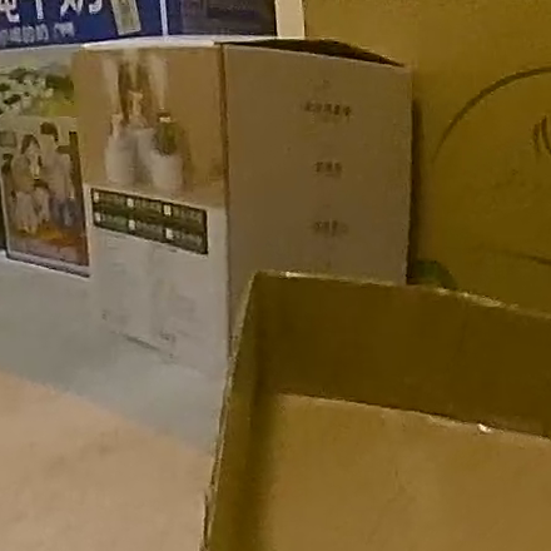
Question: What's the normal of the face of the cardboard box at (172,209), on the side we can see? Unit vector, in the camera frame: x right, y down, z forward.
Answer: x=-0.75, y=0.09, z=-0.65

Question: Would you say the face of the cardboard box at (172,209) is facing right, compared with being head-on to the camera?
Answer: no

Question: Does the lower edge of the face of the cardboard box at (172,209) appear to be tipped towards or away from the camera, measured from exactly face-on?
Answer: away from the camera

